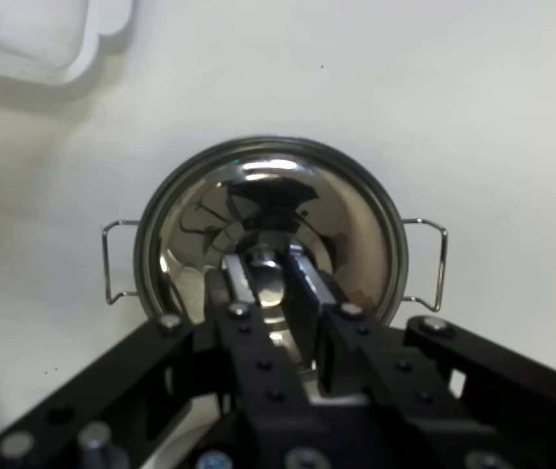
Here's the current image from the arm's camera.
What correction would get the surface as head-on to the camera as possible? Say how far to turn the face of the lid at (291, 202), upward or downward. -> Turn it 10° up.
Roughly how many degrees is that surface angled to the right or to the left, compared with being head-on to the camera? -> 8° right.
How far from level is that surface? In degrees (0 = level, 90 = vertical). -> 2°.
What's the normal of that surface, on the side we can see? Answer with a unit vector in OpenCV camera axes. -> (0.10, 0.24, -0.97)
